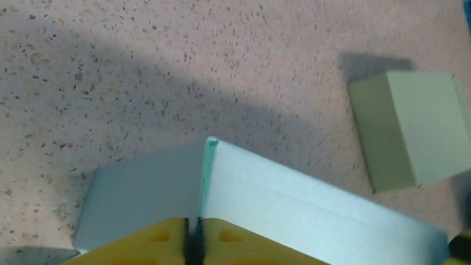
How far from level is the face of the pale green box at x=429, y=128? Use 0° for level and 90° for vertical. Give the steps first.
Normal (right, down, forward): x=0.63, y=-0.18, z=-0.75
Up: x=0.64, y=-0.18, z=-0.74
Result: 1°
